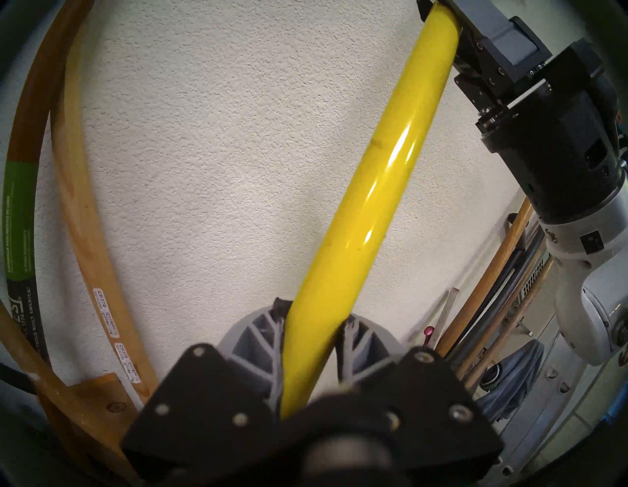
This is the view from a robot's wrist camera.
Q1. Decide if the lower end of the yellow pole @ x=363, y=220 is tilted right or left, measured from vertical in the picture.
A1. Left

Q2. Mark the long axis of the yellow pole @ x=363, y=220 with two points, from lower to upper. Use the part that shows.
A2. x=276, y=413 and x=446, y=5

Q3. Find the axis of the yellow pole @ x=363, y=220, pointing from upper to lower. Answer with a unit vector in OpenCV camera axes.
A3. x=-0.40, y=0.91, z=-0.03

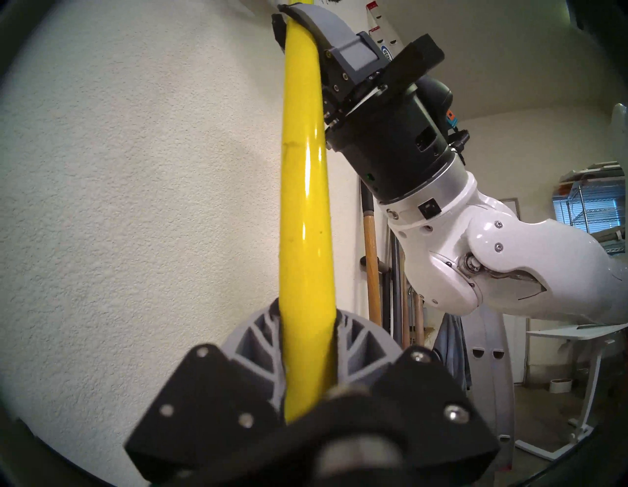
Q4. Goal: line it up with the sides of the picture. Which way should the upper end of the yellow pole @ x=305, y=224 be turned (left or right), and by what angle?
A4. Turn it 2° right

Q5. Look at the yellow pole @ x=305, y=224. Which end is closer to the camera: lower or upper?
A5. The lower end

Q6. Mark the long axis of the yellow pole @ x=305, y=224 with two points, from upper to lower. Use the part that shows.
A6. x=299, y=18 and x=312, y=420

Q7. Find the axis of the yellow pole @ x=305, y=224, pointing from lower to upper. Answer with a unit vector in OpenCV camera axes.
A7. x=-0.04, y=-0.98, z=0.19

